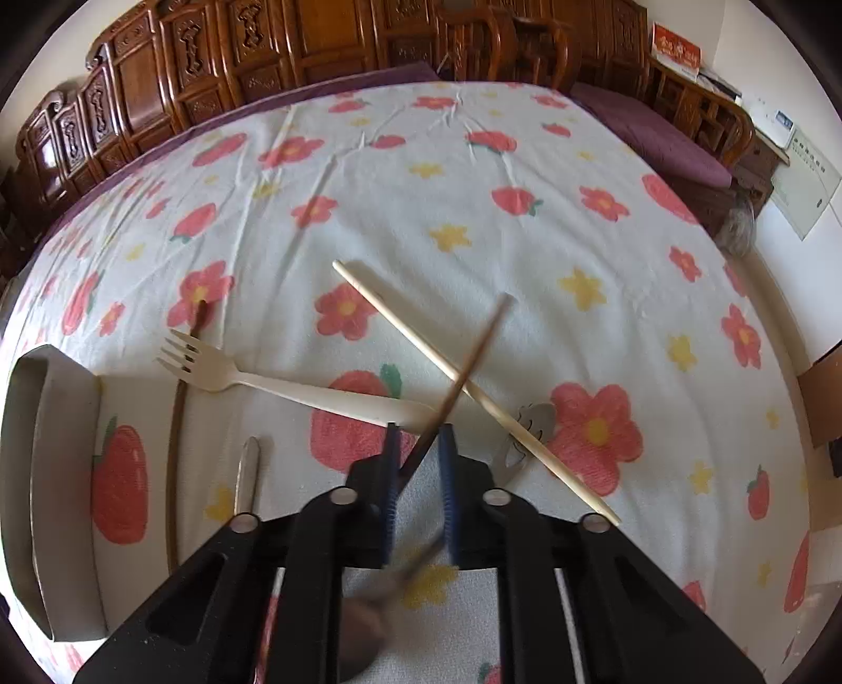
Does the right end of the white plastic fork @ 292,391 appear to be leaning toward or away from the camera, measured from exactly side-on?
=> toward the camera
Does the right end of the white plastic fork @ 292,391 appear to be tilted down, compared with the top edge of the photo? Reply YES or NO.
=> YES
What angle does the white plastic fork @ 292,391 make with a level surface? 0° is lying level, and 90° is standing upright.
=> 2 deg
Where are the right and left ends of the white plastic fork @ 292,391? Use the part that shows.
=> 432,421 and 157,352
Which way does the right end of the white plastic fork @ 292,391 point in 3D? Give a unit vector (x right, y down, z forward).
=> (0.98, 0.15, -0.16)
